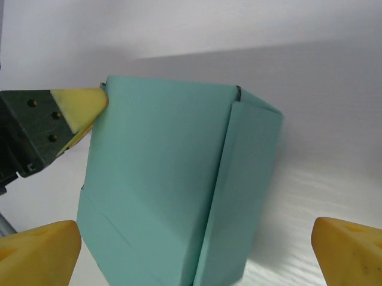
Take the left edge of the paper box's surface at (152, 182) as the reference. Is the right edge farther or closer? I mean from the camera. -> closer
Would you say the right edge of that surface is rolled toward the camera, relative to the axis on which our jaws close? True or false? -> true
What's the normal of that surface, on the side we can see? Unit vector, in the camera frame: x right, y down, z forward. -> (-0.69, -0.08, -0.72)
